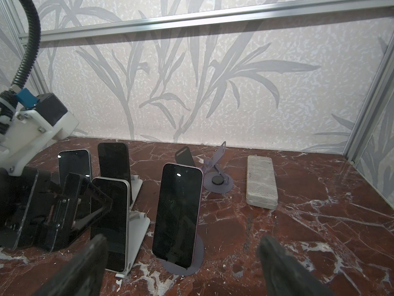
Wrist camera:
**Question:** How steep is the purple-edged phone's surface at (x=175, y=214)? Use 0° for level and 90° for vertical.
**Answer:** 56 degrees

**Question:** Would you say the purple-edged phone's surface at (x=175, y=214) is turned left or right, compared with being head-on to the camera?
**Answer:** left

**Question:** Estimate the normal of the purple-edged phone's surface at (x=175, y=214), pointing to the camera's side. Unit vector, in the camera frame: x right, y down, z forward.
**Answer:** x=-0.24, y=-0.07, z=-0.97

